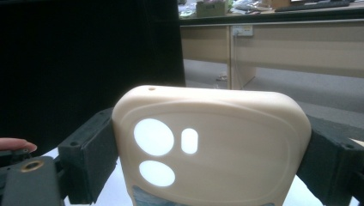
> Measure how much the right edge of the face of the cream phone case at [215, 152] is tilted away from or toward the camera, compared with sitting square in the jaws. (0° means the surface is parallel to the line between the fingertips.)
9 deg toward the camera
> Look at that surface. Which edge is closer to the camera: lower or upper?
the upper edge
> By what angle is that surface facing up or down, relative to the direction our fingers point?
3 deg down
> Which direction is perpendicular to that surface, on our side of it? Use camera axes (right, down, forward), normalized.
[-0.16, 0.33, -0.93]
